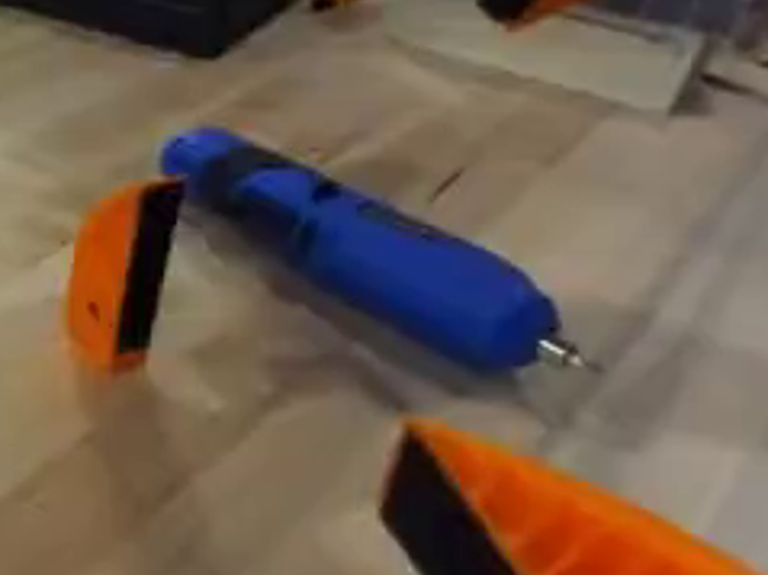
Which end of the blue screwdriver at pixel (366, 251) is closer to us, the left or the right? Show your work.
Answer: Ends: left (168, 142); right (586, 372)
Axis, right to left (right, down, forward): [-0.75, -0.48, 0.45]
Result: The right end.
